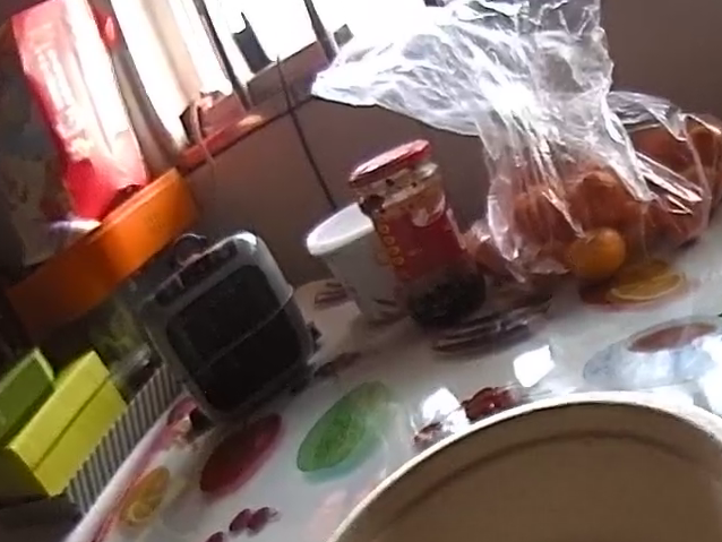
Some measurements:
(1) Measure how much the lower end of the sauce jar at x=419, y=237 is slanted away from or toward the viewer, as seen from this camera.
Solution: 17° away from the viewer.
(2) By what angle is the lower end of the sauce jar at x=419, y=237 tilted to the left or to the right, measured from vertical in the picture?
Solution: 21° to the right.
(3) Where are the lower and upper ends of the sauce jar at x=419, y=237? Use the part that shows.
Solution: x=454, y=323 and x=387, y=150
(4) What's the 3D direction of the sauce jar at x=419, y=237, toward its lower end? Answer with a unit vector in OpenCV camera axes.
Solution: (0.41, 0.86, 0.29)
